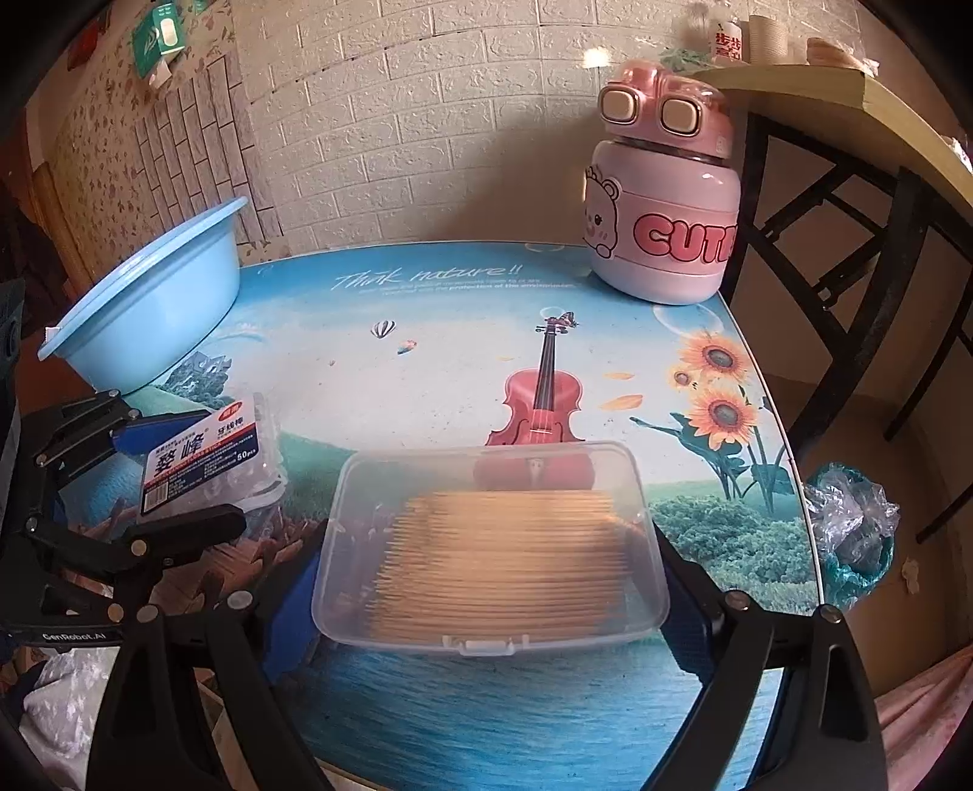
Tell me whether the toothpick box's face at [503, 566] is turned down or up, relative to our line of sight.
up
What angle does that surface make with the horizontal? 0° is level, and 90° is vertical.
2°
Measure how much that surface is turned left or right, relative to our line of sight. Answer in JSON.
{"direction": "left", "degrees": 3}
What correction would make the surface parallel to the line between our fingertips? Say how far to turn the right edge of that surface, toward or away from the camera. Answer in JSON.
{"turn": "away", "degrees": 5}
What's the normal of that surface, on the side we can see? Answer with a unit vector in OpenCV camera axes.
x=-0.09, y=-0.70, z=-0.70
